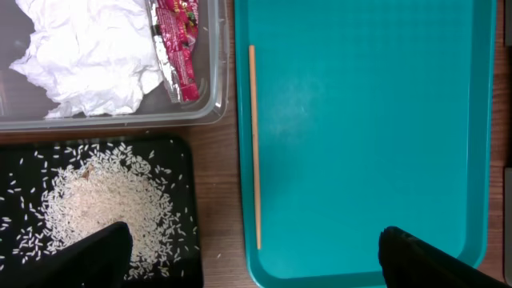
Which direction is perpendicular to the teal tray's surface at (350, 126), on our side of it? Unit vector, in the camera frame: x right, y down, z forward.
(0.06, 0.08, -1.00)
